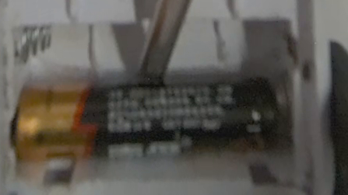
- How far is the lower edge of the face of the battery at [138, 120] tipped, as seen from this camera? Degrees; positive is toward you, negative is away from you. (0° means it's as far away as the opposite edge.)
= -14
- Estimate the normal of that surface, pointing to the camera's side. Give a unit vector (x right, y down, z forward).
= (0.05, 0.22, -0.97)
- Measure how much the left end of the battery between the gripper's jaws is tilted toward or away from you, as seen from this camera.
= 0°.
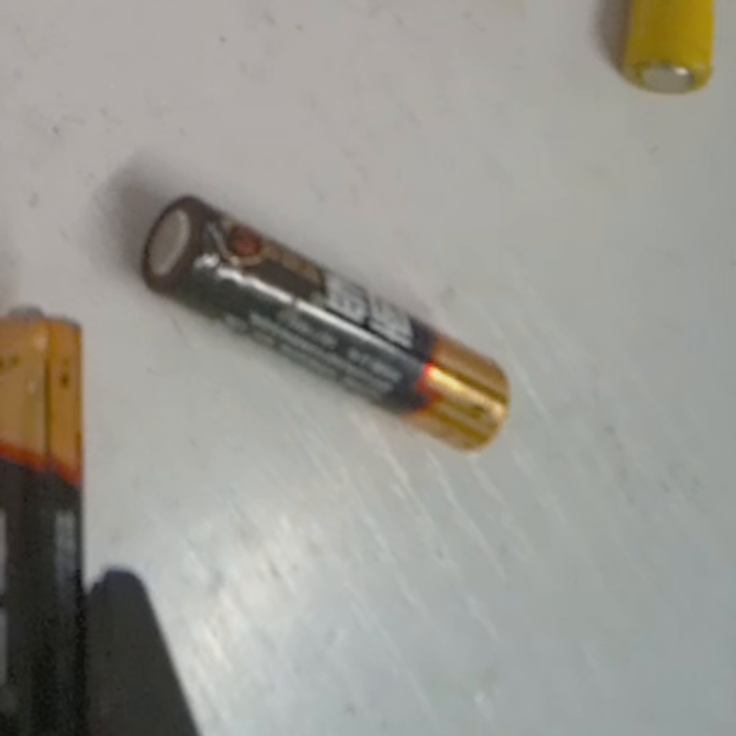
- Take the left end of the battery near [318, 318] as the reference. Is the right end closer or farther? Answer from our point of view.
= Farther.
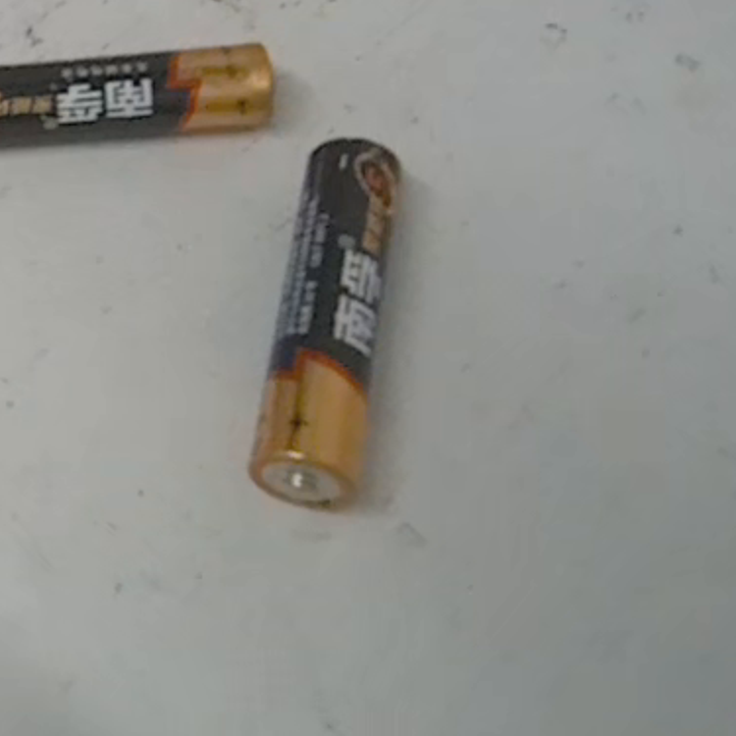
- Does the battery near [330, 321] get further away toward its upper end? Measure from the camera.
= Yes.
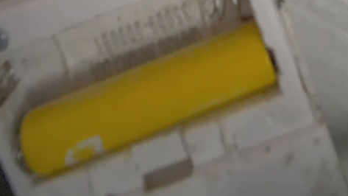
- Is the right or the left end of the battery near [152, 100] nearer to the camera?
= Right.
